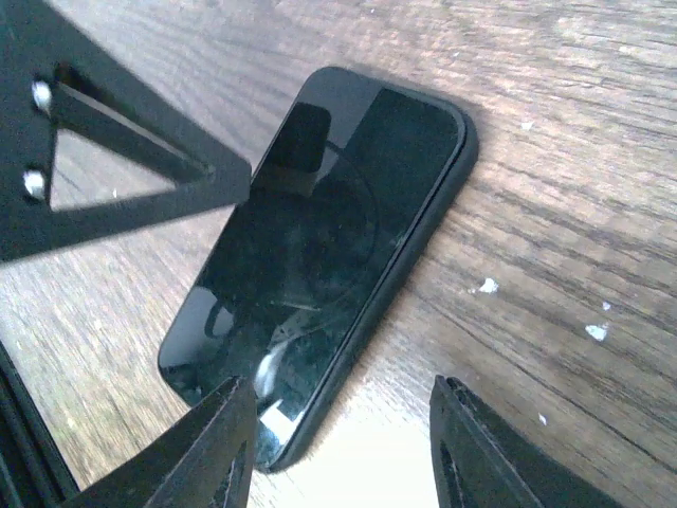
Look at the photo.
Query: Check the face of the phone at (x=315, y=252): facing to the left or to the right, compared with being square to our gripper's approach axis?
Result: to the left
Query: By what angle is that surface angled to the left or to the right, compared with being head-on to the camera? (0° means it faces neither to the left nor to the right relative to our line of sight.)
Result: to the left by 31°
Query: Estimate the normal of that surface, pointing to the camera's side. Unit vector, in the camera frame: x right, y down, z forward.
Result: x=-0.45, y=-0.20, z=-0.87
